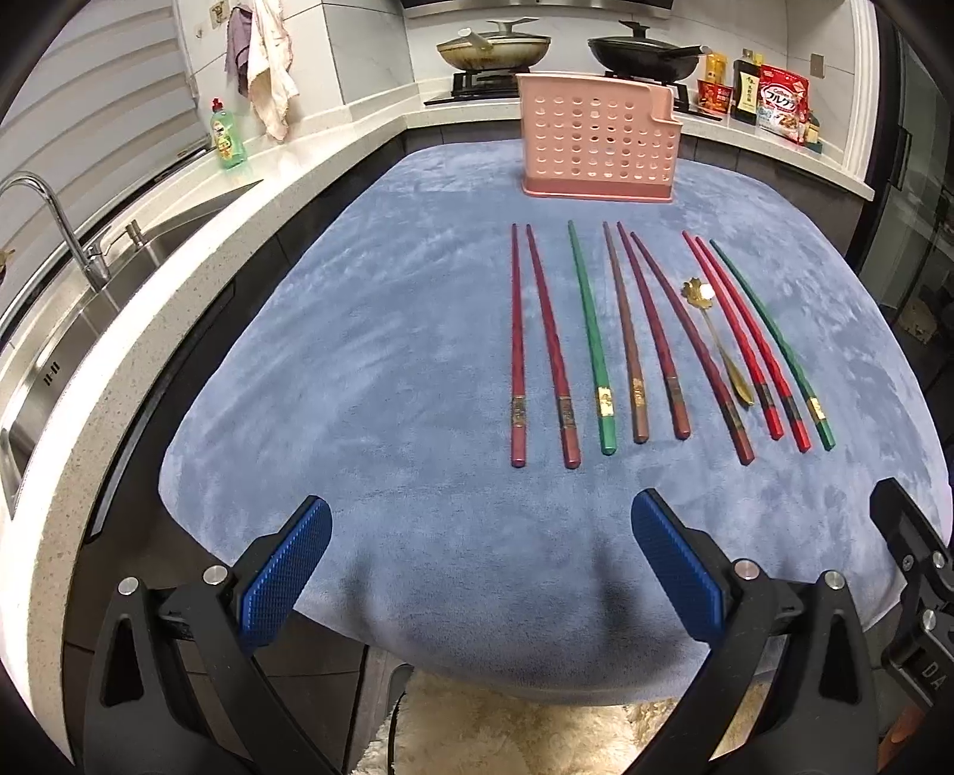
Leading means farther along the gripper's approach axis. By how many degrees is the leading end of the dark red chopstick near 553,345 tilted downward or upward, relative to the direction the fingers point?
35 deg upward
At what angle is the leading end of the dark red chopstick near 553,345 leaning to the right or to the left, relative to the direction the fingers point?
1 deg to the right
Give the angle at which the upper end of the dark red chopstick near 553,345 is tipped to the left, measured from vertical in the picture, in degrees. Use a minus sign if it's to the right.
11
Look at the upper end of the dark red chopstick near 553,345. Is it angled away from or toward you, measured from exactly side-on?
away from me
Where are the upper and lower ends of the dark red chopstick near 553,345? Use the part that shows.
527,224 and 574,468
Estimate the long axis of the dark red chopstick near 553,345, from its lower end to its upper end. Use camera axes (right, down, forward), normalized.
[0.01, -0.78, 0.63]
